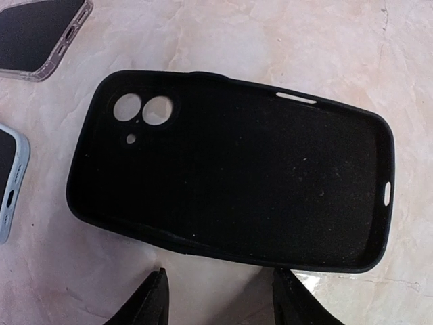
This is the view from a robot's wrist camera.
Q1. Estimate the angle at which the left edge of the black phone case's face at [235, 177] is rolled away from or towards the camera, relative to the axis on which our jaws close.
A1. Away by 3°

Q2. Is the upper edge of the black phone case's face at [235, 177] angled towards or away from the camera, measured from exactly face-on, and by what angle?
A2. Away by 8°

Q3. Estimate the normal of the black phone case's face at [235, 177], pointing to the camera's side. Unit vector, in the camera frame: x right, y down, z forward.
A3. [-0.07, -0.21, -0.98]

